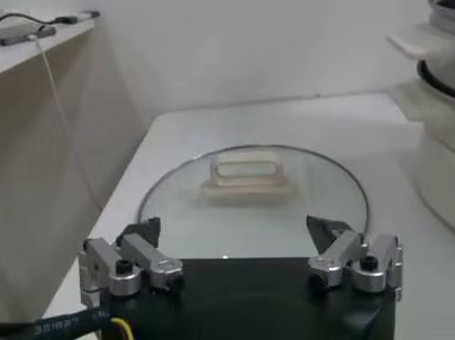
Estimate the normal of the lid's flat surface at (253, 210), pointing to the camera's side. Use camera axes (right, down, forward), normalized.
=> (-0.13, -0.84, -0.53)
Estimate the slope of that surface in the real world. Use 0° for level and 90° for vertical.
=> 1°
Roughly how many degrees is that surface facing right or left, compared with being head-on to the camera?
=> left by 8°
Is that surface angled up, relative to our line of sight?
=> yes
